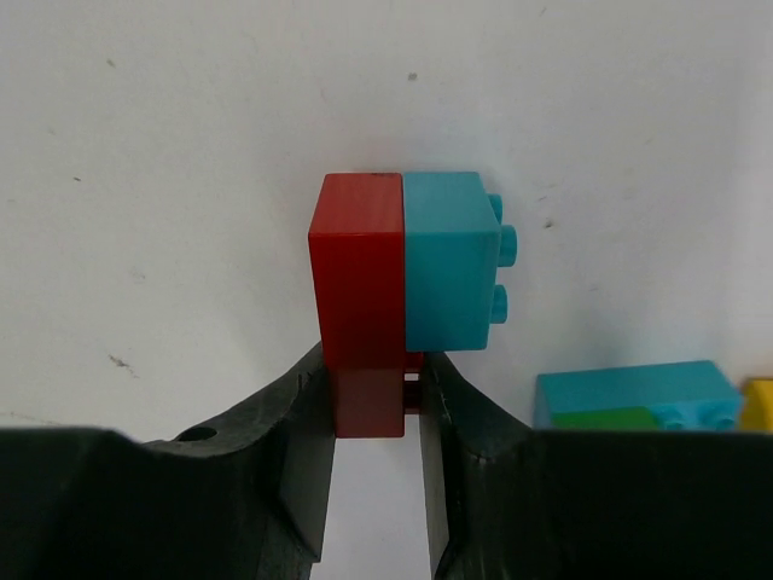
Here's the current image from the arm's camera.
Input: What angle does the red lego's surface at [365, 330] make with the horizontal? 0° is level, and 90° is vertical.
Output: 4 degrees
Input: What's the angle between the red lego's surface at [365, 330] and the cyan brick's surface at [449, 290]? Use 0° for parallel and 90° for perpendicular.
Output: 2 degrees
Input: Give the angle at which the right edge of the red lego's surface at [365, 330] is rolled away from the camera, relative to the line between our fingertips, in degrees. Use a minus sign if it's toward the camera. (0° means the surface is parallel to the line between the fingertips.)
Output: 2
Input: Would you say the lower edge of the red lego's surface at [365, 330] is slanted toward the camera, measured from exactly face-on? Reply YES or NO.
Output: NO
